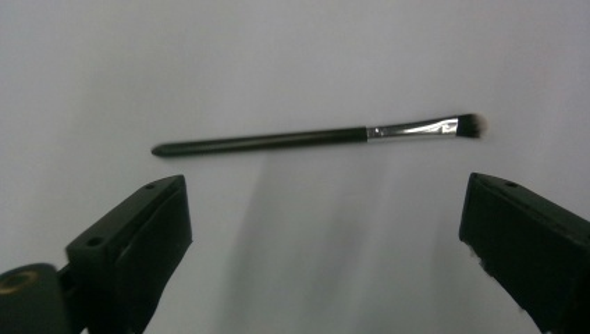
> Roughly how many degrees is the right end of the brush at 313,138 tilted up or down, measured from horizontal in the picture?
5 deg up
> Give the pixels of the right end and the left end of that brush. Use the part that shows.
485,125 and 152,151
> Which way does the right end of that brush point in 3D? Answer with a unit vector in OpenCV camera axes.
x=1.00, y=-0.08, z=-0.06
